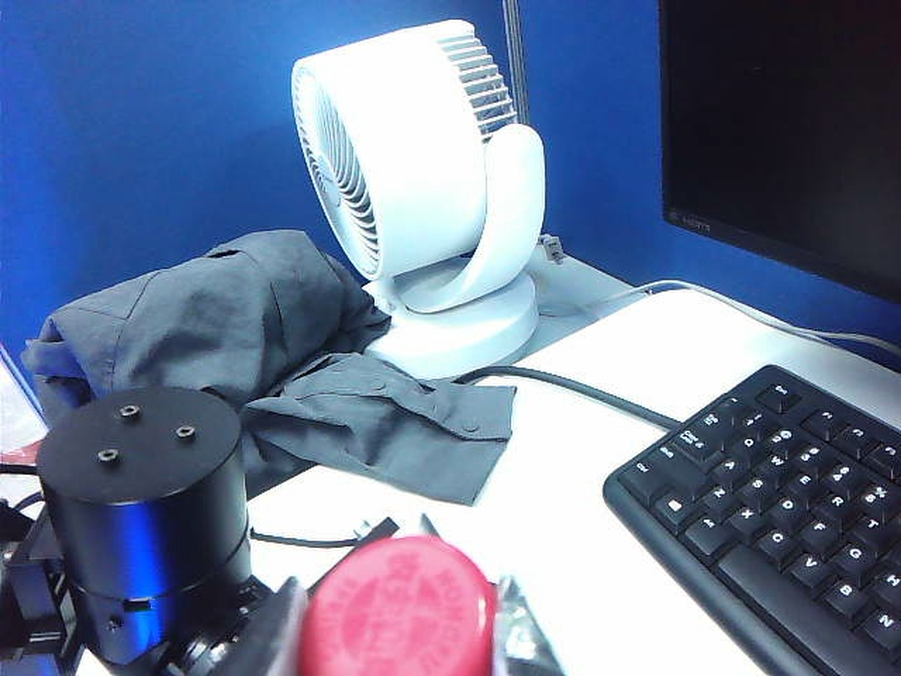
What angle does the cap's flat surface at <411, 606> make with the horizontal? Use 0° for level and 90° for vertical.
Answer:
9 deg
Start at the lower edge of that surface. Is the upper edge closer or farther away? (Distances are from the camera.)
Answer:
farther away
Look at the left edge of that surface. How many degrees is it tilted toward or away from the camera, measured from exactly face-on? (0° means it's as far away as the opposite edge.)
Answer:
4 deg away from the camera
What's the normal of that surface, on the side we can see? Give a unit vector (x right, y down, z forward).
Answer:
(-0.02, -0.80, -0.60)
